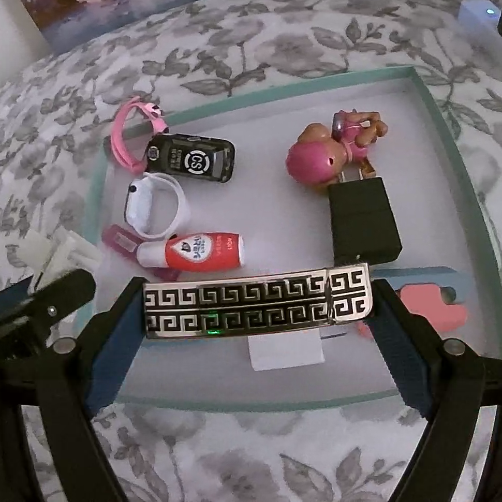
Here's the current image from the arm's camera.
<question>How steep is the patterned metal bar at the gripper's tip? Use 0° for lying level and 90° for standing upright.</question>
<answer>12 degrees</answer>
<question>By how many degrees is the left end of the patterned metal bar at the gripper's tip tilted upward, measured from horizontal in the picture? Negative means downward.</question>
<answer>-6</answer>
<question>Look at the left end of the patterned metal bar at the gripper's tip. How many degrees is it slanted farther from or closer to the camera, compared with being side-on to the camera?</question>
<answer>1 degree farther from the camera</answer>
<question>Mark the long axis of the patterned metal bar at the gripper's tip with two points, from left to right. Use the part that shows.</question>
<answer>x=144, y=314 and x=371, y=289</answer>
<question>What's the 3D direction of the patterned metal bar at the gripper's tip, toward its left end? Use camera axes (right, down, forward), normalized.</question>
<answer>x=-0.99, y=0.11, z=0.02</answer>
